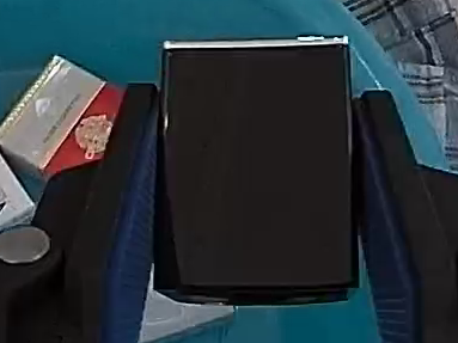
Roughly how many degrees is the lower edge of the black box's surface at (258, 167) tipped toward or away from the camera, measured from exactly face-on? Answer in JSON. {"direction": "toward", "degrees": 9}
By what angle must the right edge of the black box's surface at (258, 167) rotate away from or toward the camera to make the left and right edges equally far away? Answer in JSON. {"turn": "away", "degrees": 3}
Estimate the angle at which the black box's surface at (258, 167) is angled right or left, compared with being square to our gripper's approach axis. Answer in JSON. {"direction": "left", "degrees": 5}
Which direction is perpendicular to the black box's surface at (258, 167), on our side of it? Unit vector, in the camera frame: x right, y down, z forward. x=-0.09, y=-0.16, z=-0.98
